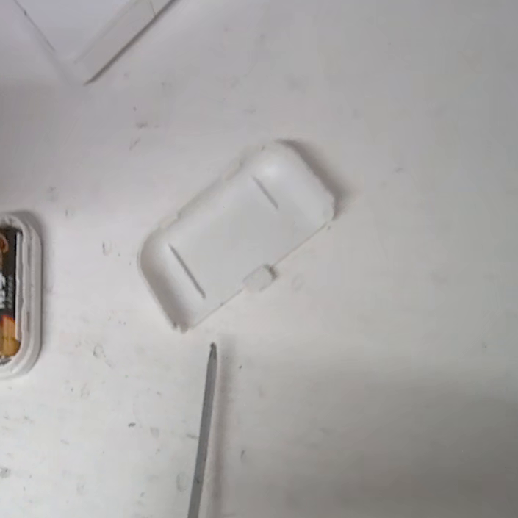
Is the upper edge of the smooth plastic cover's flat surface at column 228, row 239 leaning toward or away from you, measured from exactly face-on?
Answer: away
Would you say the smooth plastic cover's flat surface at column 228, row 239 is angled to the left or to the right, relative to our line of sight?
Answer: left
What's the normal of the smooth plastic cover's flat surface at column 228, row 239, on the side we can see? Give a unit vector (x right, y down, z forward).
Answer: (-0.14, -0.39, -0.91)
